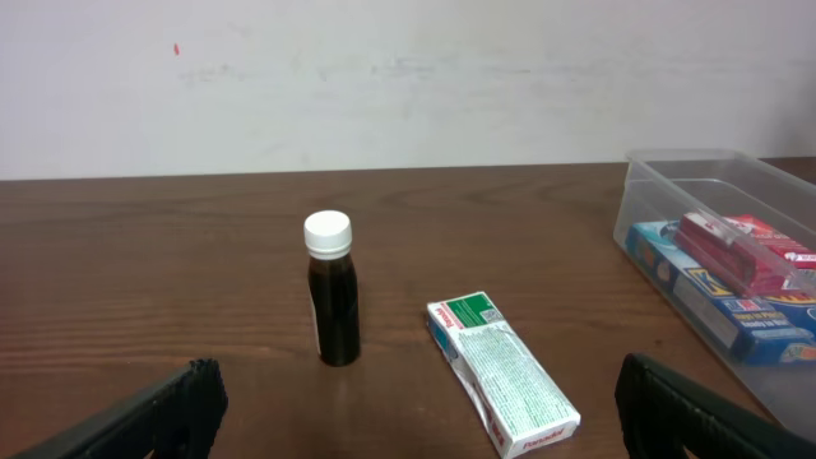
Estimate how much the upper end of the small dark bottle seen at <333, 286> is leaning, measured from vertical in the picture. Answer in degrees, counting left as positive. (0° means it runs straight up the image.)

6

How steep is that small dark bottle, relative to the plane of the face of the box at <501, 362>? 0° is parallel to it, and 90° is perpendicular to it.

83 degrees

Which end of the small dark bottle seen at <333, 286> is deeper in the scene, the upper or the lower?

lower

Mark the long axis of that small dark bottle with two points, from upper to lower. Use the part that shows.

<325, 210> and <341, 365>

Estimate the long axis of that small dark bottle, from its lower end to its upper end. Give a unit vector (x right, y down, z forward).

x=0.00, y=-0.90, z=-0.44

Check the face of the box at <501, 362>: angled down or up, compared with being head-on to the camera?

up

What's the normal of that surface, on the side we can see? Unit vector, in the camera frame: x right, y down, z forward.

x=0.03, y=-0.85, z=-0.53

